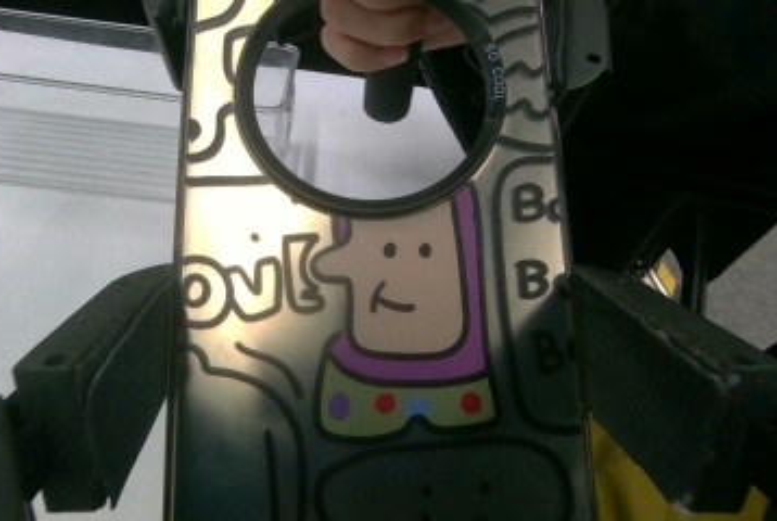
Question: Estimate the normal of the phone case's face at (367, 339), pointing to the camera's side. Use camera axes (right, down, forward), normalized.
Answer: (0.13, -0.19, -0.97)

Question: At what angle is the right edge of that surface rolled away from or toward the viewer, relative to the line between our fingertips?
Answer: 0°.

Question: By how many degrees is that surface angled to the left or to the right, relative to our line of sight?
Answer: 5° right.

